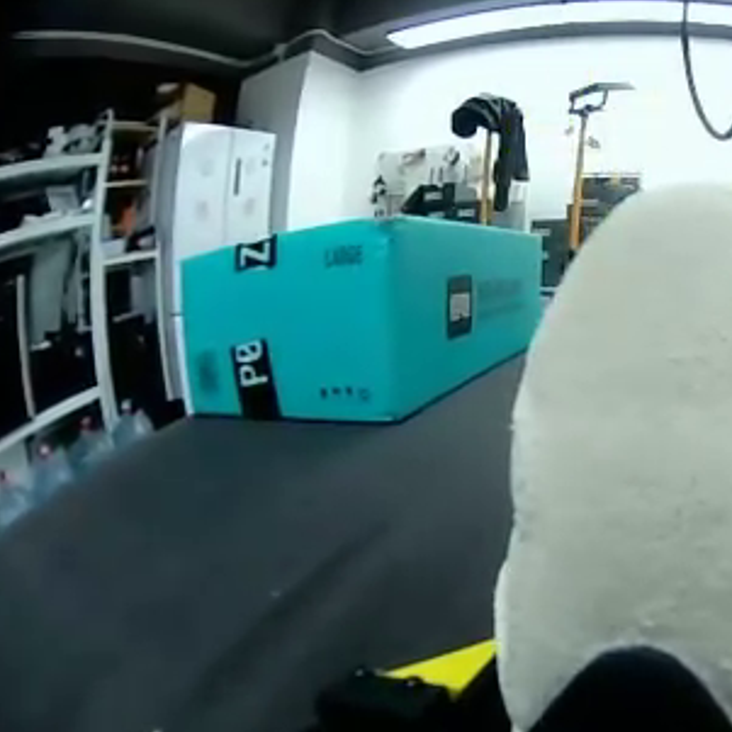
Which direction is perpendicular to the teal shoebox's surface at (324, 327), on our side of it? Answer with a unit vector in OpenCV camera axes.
[-0.54, 0.22, -0.81]

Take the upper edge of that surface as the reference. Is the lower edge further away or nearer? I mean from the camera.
Further away.

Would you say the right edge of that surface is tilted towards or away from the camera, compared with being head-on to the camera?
Towards.

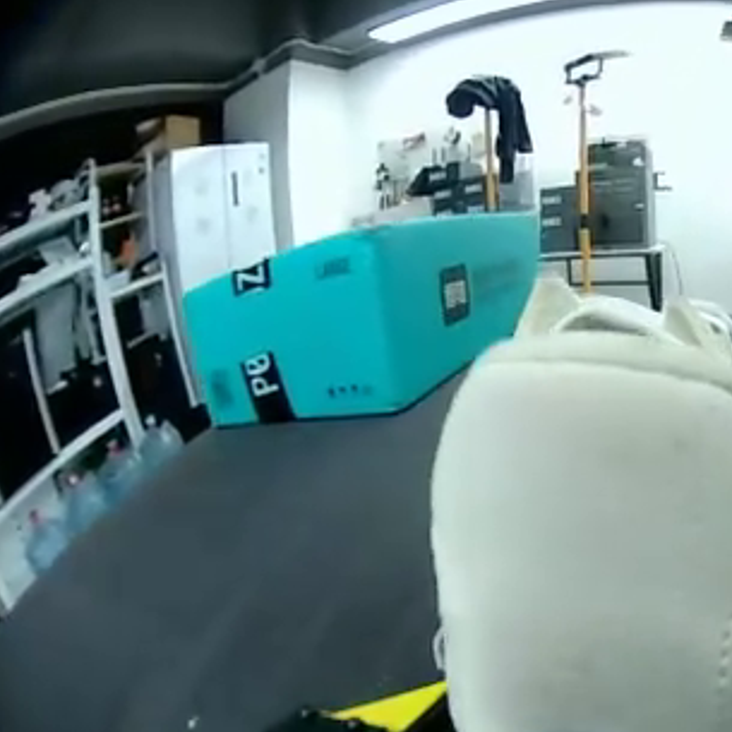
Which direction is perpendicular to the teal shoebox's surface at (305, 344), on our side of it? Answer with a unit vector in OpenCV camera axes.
[-0.56, 0.32, -0.76]

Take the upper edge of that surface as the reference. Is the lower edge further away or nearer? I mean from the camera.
Further away.

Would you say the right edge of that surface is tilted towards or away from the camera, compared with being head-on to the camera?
Towards.

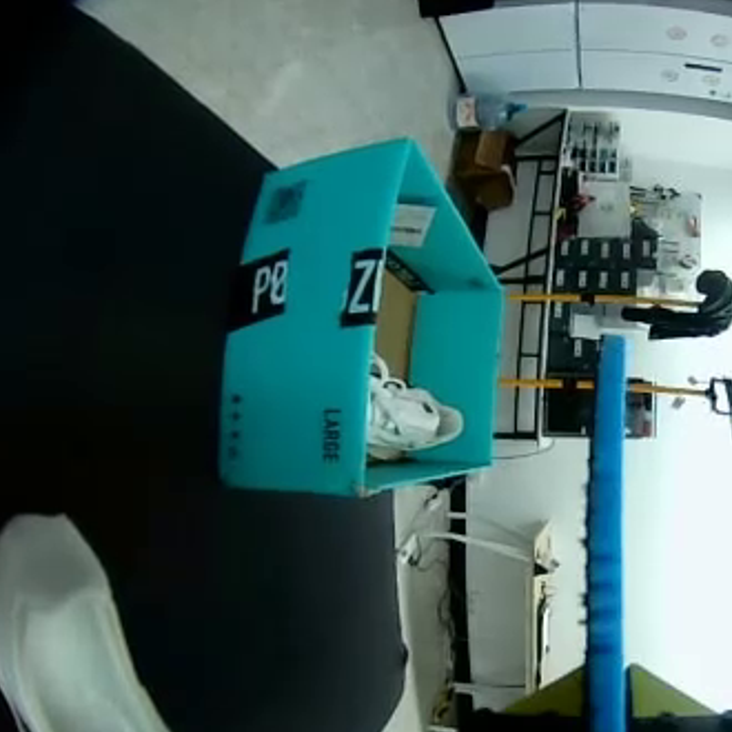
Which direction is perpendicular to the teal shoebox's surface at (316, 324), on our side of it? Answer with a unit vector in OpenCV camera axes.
[-0.49, -0.14, -0.86]

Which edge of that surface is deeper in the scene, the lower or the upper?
Upper.

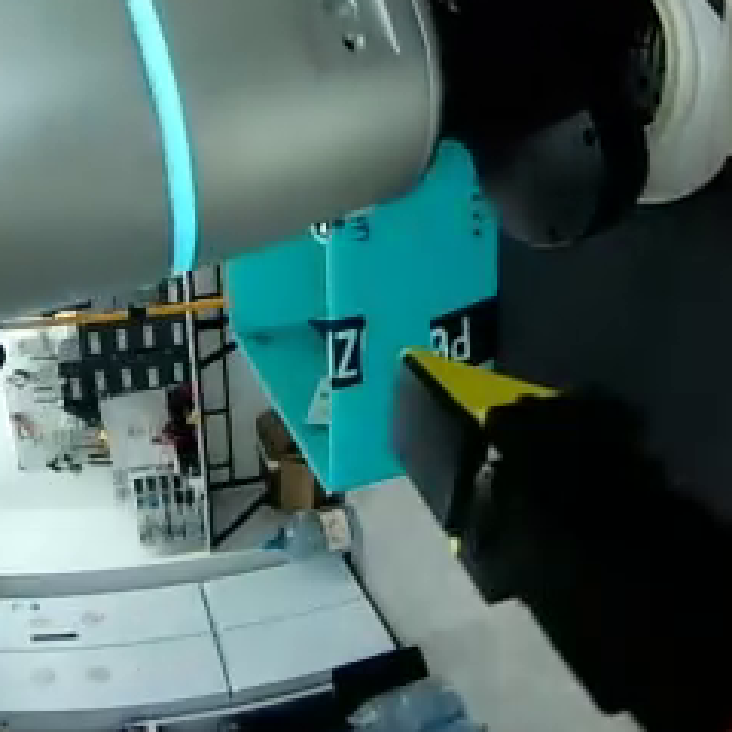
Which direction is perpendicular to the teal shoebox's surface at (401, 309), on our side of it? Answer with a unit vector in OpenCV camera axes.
[0.41, 0.37, -0.83]

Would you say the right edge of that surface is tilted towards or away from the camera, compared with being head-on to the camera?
Away.

